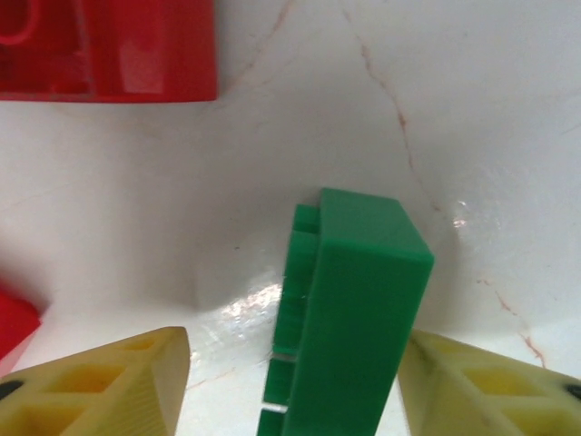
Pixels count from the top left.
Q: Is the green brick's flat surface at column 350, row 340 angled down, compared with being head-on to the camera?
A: yes
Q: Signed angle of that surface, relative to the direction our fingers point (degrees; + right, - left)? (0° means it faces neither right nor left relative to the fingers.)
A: -4
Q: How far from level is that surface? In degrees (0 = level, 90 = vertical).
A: 1°
